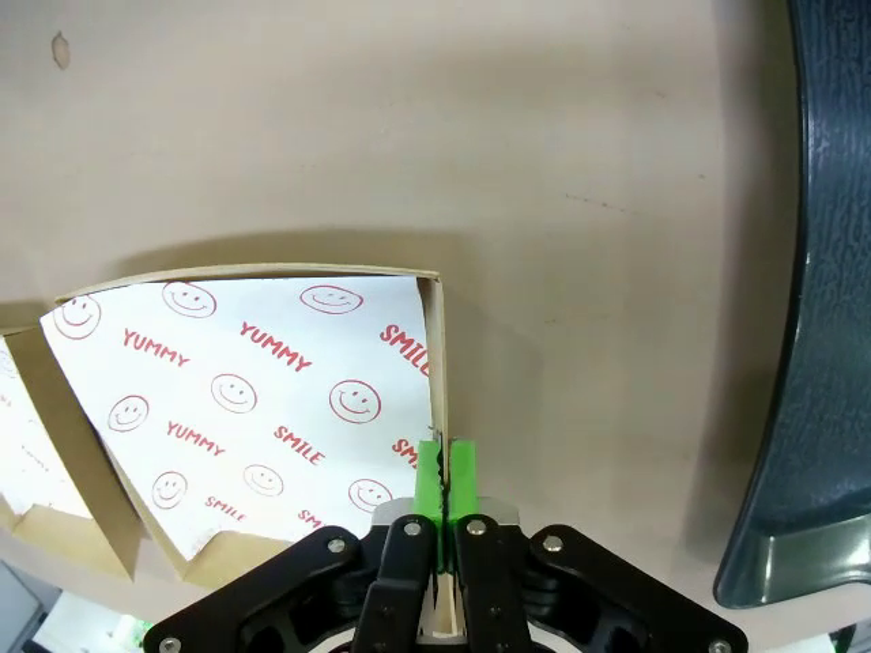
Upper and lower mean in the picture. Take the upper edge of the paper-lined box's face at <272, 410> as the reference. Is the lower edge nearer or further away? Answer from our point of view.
Further away
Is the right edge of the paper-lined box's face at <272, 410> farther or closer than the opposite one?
Closer
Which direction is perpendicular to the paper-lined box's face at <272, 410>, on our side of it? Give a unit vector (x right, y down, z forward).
(-0.10, 0.46, -0.88)
